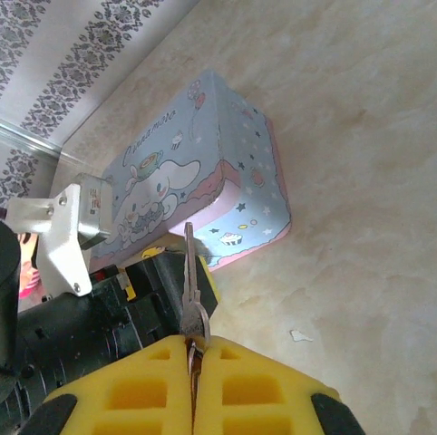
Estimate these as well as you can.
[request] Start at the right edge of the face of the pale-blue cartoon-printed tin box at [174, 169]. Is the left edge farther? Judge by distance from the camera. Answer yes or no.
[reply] yes
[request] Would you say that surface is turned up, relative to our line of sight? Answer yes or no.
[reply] yes
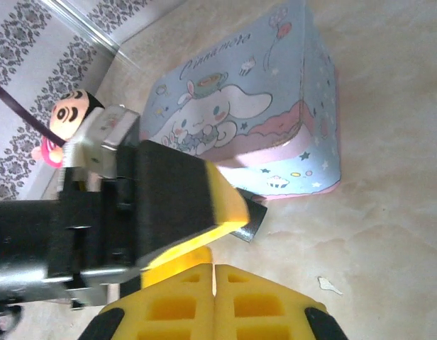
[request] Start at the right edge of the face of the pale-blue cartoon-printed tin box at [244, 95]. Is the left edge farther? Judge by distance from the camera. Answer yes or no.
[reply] yes
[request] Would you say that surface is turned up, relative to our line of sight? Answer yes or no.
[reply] yes
